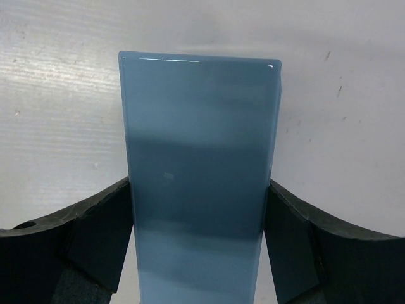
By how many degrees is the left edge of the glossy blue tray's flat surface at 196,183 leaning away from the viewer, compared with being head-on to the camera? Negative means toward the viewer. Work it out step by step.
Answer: Normal (right, down, forward): [-0.06, 0.34, -0.94]
Result: 5
